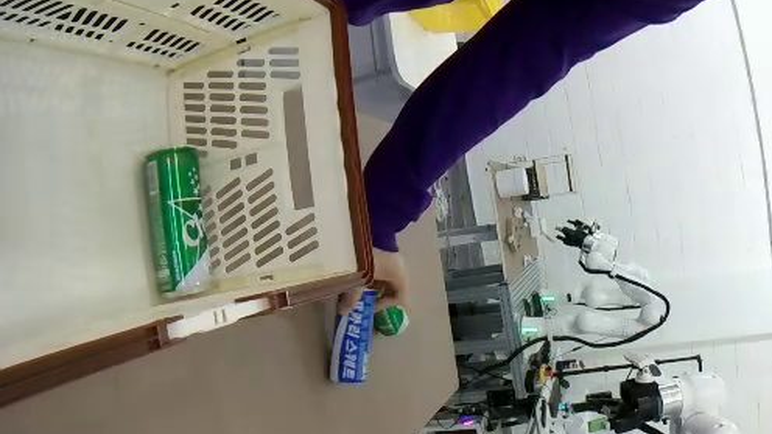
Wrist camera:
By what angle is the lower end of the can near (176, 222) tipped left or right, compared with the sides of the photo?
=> right by 7 degrees
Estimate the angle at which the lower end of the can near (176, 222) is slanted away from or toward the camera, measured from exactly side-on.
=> toward by 5 degrees
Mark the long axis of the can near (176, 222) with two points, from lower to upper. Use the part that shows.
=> (186, 295) and (168, 148)
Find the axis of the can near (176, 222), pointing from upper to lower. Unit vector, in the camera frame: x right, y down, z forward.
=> [0.14, 0.99, -0.04]
